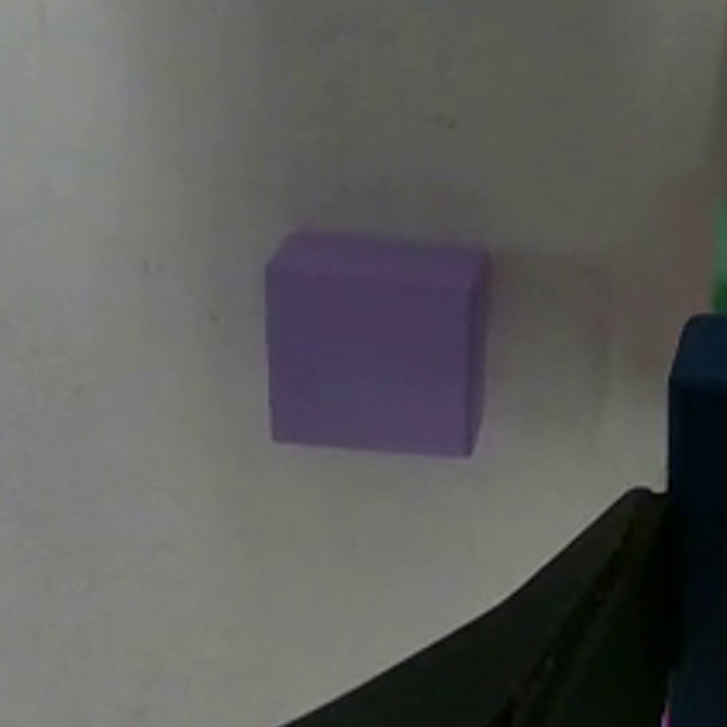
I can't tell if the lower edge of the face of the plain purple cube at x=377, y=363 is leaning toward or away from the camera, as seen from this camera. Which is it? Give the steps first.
Normal (right, down, forward): (-0.22, 0.41, -0.89)
Result: Away from the camera

